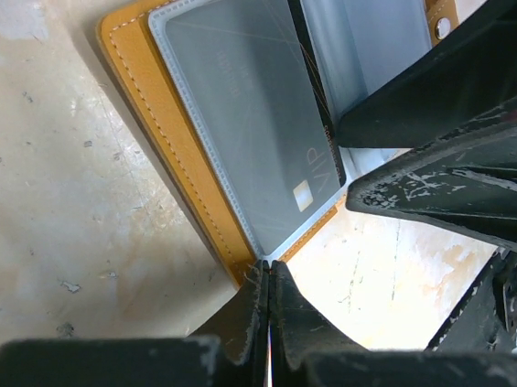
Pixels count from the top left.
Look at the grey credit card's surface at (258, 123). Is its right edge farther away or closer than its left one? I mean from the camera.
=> Farther away
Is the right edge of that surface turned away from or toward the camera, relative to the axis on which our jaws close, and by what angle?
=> Away from the camera by 40 degrees
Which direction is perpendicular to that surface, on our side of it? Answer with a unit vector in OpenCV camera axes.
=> x=0.62, y=0.11, z=-0.78
